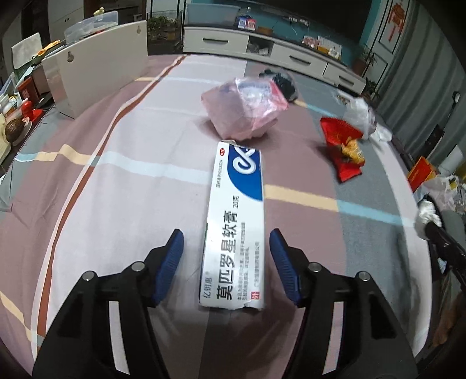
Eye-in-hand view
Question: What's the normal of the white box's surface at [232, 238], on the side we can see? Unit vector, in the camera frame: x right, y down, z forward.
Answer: (0.19, -0.49, -0.85)

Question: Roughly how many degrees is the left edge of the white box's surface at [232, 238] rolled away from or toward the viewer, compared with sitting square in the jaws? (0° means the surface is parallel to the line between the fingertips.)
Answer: Toward by 8°

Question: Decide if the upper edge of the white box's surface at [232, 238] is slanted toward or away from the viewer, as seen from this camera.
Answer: Away

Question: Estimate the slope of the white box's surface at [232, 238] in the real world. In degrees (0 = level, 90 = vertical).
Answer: 3°

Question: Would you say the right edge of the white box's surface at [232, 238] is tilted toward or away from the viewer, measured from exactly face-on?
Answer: Away

